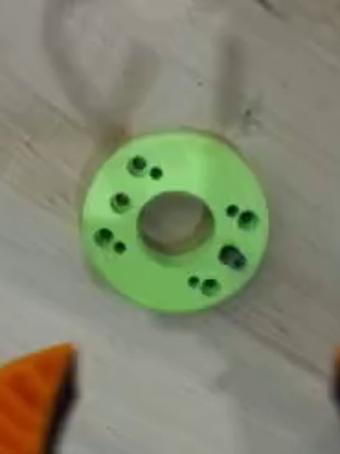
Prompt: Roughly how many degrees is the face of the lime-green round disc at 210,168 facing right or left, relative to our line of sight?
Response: 4° right

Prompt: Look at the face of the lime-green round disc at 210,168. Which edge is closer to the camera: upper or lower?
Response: upper

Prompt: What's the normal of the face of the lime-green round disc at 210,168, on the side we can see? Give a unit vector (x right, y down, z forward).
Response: [0.01, 0.29, -0.96]

